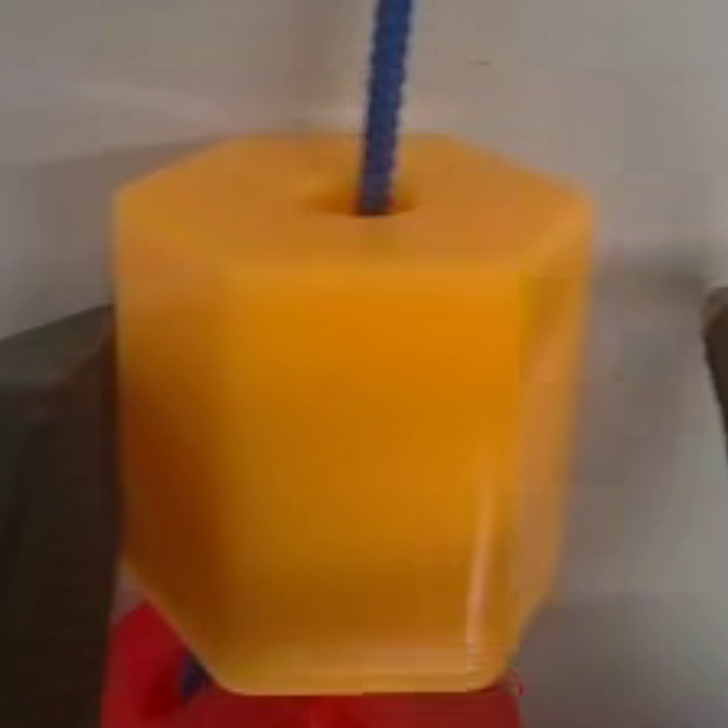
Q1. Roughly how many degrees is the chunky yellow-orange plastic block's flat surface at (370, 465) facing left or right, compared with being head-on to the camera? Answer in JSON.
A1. {"direction": "right", "degrees": 5}

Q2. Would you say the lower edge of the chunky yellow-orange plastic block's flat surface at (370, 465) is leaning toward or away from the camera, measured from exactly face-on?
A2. Away

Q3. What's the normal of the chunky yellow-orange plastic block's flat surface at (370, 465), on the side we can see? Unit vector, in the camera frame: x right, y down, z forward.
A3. (0.08, 0.38, -0.92)

